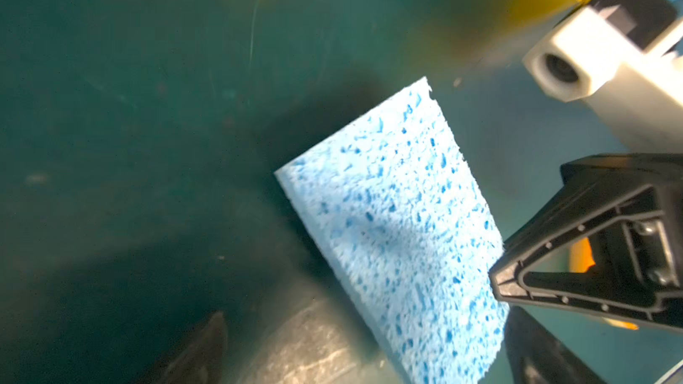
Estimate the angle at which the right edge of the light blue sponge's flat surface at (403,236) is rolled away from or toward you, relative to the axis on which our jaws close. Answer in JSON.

{"direction": "away", "degrees": 28}

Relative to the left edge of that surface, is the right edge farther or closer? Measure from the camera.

Farther

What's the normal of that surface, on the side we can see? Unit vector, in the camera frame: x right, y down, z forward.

x=0.41, y=-0.03, z=-0.91

